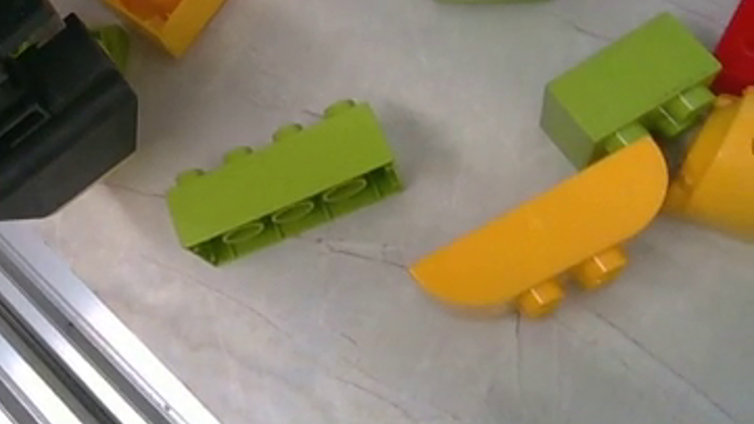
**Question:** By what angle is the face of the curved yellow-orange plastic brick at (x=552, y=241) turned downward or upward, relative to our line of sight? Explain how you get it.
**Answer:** Normal (right, down, forward): [-0.09, -0.21, -0.97]
Result: Upward by 10°.

